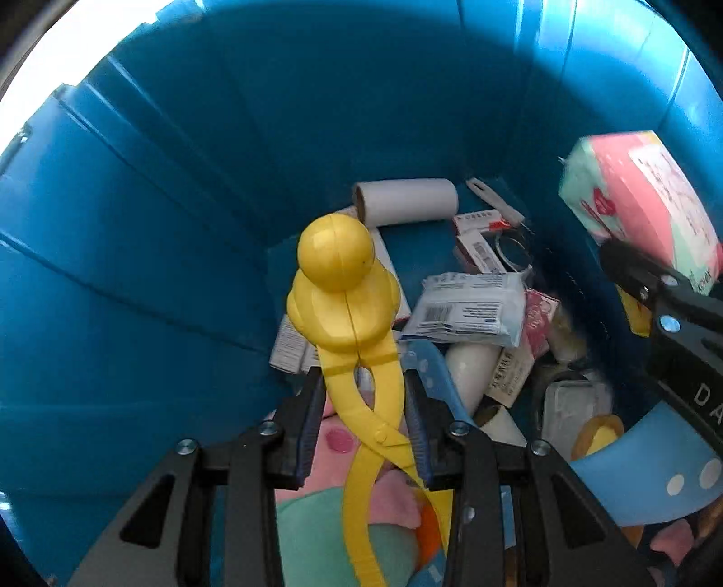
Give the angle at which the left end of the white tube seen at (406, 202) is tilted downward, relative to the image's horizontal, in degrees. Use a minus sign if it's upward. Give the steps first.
Ends: left (353, 206); right (458, 200)
Result: 3
